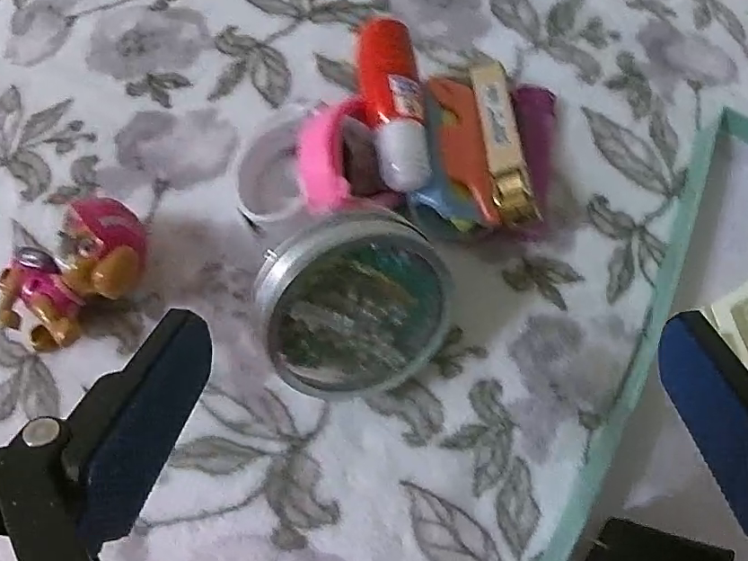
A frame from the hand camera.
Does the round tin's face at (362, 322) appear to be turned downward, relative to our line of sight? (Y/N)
Y
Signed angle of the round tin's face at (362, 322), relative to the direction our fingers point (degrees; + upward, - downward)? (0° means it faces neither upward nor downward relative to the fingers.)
-6
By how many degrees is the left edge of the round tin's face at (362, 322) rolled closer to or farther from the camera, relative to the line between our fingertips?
Closer by 21 degrees.
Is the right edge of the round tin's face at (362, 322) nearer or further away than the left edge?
Further away.
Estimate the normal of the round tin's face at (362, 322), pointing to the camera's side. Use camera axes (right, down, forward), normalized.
(0.29, 0.52, -0.80)
